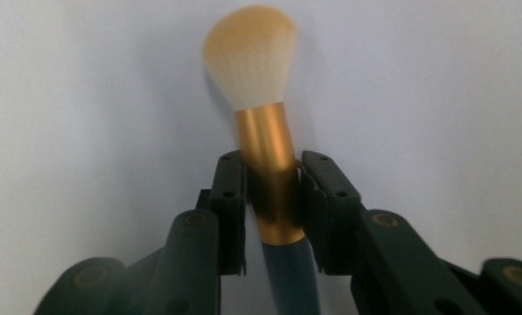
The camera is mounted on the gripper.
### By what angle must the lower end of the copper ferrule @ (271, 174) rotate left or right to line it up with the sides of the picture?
turn it left by 10 degrees

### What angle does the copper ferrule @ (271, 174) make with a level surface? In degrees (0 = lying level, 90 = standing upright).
3 degrees

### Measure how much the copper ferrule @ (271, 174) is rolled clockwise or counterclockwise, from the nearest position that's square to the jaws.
counterclockwise by 11 degrees

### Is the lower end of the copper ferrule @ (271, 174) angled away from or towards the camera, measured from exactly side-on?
away

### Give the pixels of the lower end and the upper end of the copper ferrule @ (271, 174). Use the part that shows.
(283, 244) and (260, 106)

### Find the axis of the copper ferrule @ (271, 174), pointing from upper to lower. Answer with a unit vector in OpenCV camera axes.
[0.17, 0.98, 0.07]

